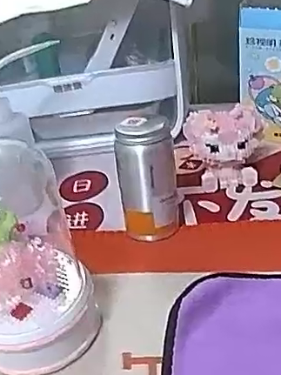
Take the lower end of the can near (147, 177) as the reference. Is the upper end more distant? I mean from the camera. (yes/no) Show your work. Ends: upper (140, 114); lower (155, 240)
Axis, lower to upper (right, down, forward): [-0.11, -0.90, -0.43]
Result: No.
